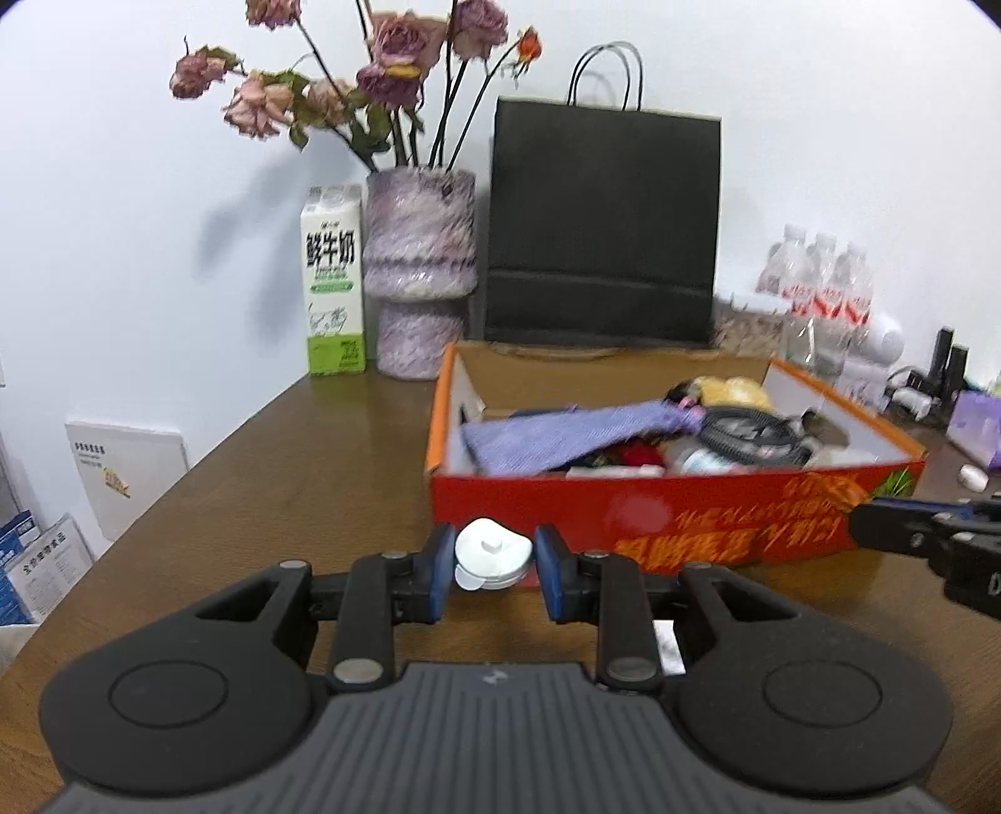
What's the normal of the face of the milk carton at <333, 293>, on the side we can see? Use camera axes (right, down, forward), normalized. (0.19, 0.35, -0.92)
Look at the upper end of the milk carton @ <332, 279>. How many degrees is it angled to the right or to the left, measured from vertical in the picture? 3° left
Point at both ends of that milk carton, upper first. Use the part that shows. <329, 185> and <339, 373>
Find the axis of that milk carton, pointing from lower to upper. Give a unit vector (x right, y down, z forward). (0.01, -0.94, -0.35)
